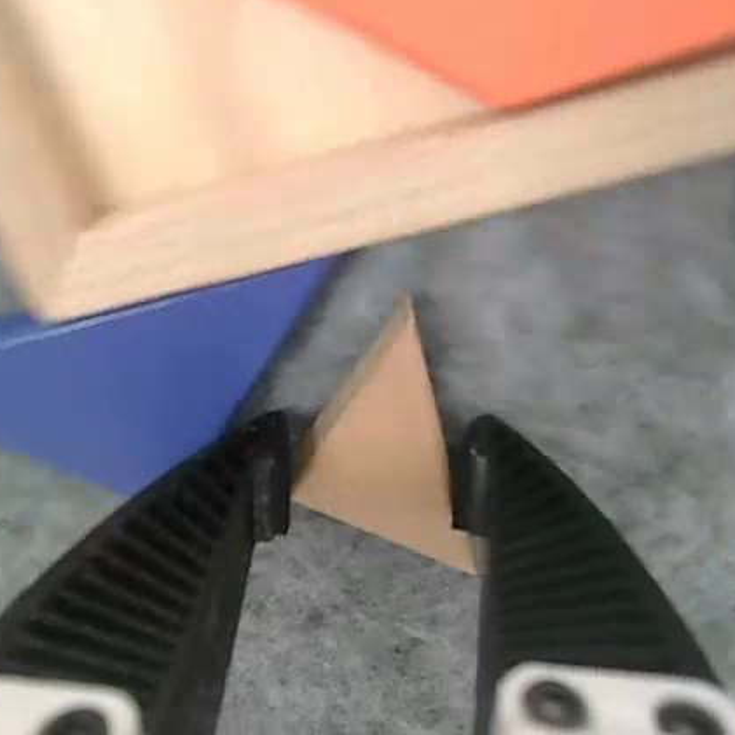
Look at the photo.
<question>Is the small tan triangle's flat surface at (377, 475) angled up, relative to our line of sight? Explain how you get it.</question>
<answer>Normal (right, down, forward): (-0.01, 0.46, -0.89)
Result: No</answer>
